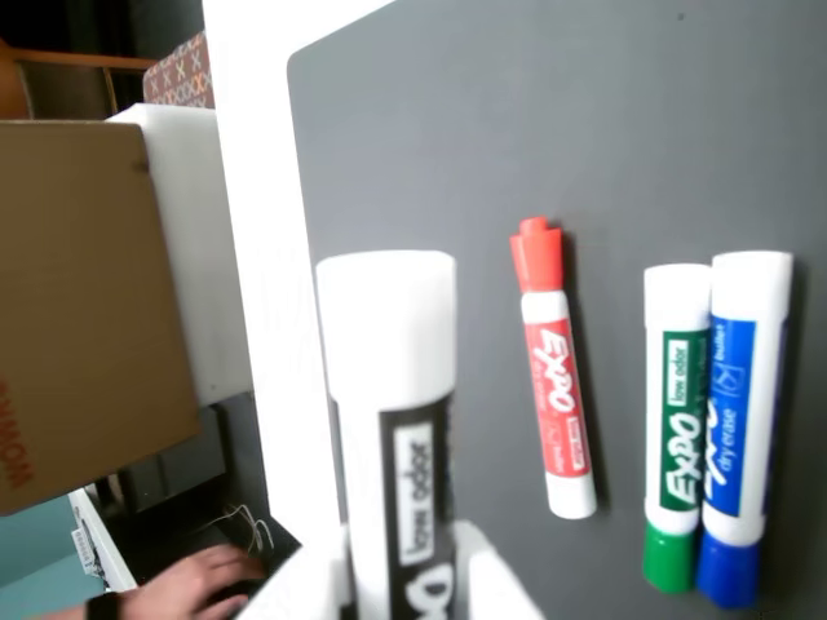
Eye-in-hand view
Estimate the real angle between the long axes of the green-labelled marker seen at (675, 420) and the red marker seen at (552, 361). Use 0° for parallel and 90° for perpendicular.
8°
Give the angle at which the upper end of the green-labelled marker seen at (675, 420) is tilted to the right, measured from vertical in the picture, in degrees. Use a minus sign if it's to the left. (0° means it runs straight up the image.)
3
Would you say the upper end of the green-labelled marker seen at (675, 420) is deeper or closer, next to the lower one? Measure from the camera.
closer
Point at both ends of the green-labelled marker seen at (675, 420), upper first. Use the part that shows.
(682, 264) and (666, 592)
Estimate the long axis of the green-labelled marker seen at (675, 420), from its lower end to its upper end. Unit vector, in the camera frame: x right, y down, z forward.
(-0.05, -0.99, -0.14)
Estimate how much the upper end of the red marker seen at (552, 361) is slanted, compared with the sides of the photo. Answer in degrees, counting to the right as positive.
-8
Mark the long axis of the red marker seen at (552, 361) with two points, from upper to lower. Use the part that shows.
(531, 218) and (575, 518)
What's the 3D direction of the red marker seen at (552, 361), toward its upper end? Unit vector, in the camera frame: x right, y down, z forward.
(-0.16, -0.98, -0.06)
